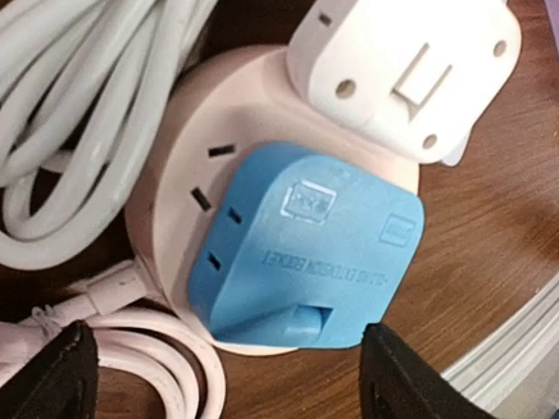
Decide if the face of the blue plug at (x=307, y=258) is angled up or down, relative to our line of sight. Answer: Down
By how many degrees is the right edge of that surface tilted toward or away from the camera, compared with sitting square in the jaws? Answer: Away from the camera by 25 degrees
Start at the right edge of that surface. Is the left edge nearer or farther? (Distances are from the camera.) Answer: Nearer
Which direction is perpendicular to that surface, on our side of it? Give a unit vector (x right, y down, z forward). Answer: [0.52, 0.33, -0.79]
